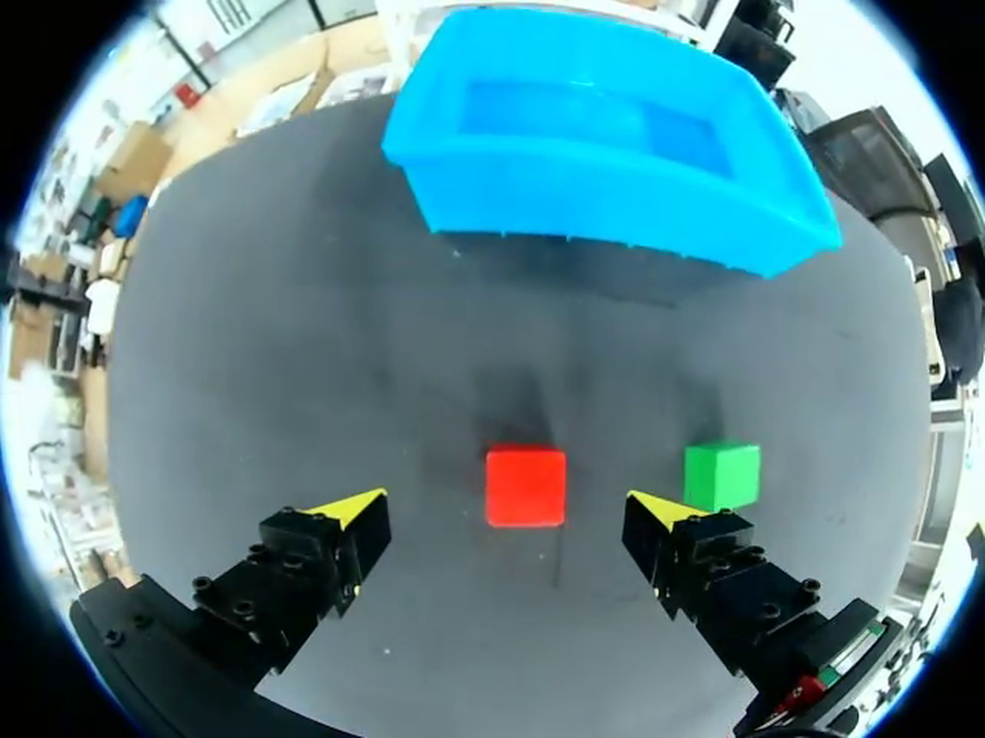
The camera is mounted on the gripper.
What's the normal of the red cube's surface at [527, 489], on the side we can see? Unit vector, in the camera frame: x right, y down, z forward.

x=-0.05, y=-0.13, z=-0.99

